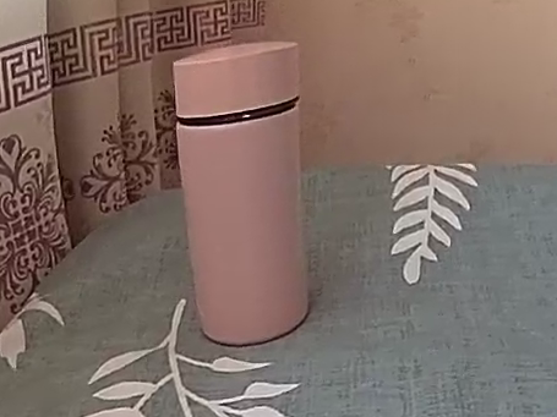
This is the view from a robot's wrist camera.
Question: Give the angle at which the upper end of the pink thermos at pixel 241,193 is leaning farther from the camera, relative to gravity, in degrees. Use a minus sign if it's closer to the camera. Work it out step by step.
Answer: Ends: upper 243,42; lower 249,346
Axis, lower to upper (right, down, forward): [-0.05, -0.95, -0.31]
Up: [-0.08, -0.95, -0.31]
Result: 0

